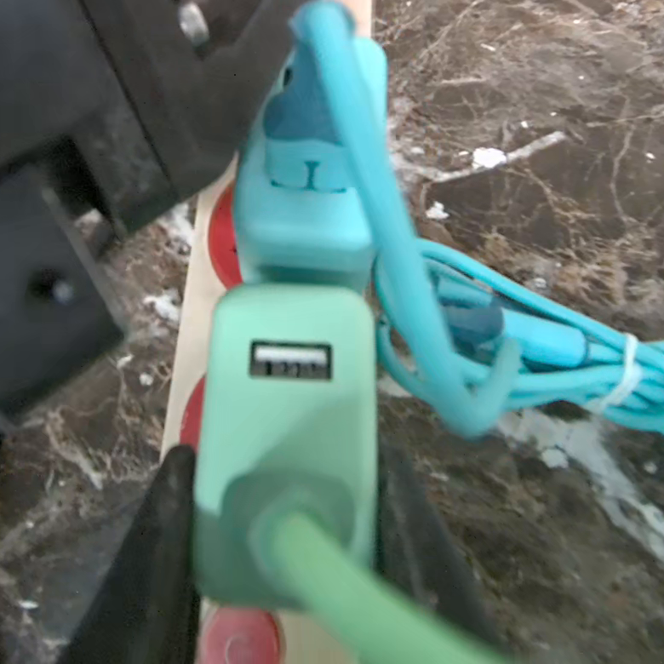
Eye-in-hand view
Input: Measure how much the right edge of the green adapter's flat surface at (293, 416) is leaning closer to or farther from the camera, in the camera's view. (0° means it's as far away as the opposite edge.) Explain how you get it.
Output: Normal (right, down, forward): [0.08, -0.08, -0.99]
Result: Farther by 1 degree.
